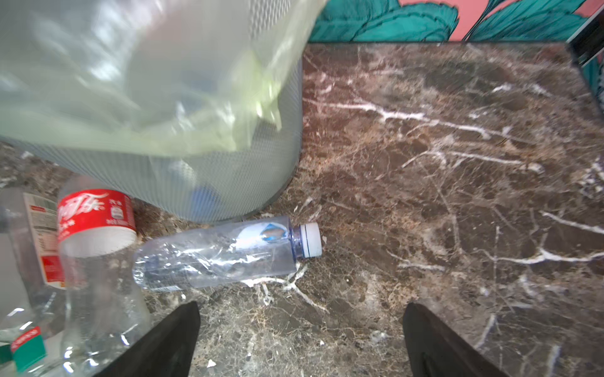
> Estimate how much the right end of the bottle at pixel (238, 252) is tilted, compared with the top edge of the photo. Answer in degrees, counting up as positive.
12
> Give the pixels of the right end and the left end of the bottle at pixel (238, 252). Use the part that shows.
(320, 235) and (132, 274)
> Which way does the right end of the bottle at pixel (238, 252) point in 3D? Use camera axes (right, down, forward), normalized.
(0.98, -0.18, 0.04)
